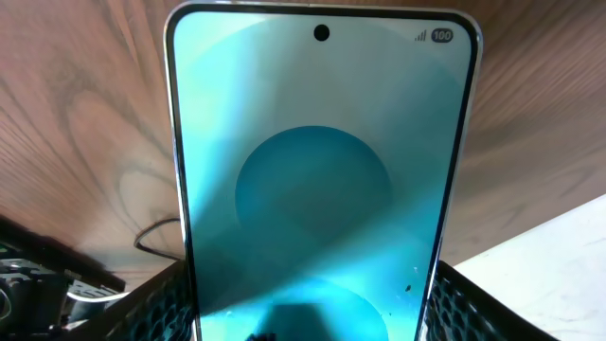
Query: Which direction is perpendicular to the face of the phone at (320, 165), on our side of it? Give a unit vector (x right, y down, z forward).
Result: x=-0.06, y=0.31, z=-0.95
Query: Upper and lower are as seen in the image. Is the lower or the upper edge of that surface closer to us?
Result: Upper.
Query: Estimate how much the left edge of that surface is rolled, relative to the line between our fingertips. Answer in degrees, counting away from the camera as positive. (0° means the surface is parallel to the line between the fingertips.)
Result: 3
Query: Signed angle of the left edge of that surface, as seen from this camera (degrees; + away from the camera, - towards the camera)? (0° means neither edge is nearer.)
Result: 1
